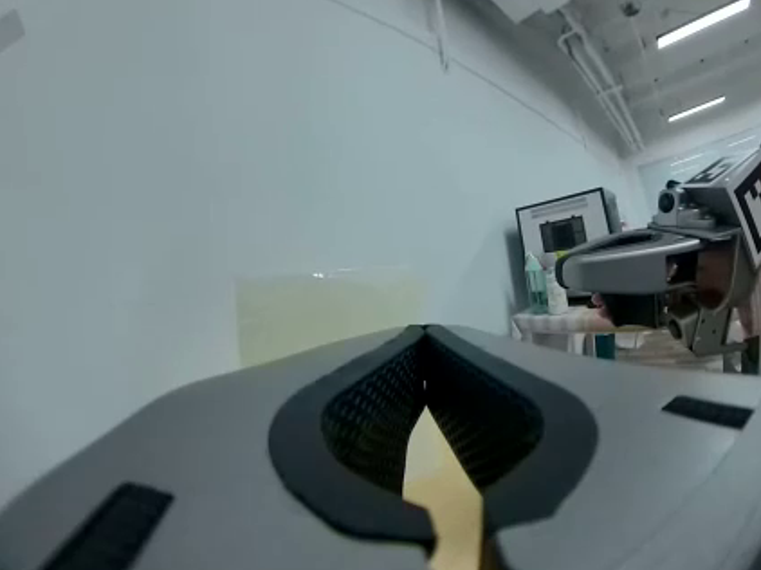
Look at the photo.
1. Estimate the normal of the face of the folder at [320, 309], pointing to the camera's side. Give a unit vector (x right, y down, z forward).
[0.46, 0.06, -0.88]
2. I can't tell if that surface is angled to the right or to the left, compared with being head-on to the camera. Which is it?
Right.
